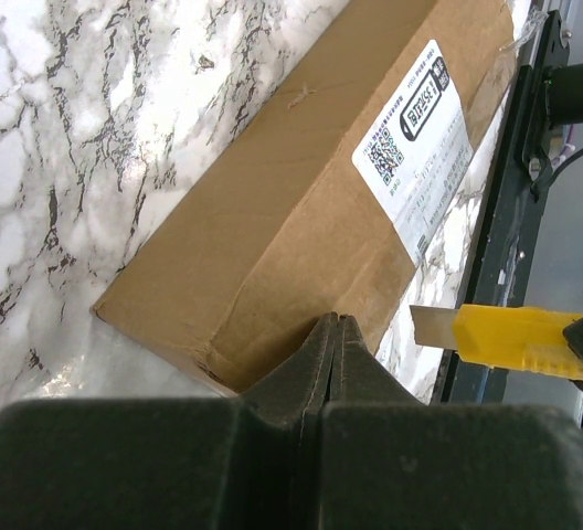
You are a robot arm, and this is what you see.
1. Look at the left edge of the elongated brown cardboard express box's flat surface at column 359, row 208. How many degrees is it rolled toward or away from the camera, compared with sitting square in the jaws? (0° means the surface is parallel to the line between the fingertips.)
Toward the camera by 48°.
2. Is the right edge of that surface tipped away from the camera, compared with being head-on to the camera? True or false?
True.
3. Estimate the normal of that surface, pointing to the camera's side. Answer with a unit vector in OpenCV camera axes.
[0.64, 0.09, -0.76]
